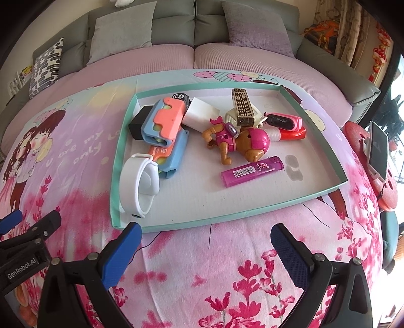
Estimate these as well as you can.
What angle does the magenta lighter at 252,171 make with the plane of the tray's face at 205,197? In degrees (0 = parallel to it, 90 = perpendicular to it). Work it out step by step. Ends: right 282,160; left 222,181
Axis, left to right (right, down, forward): (0.94, -0.29, 0.17)
Other normal: (0.00, -0.55, -0.83)
Result: 1°
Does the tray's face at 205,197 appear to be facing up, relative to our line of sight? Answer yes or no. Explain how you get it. Normal (right, down, forward): (0.00, -0.55, -0.83)
Result: yes
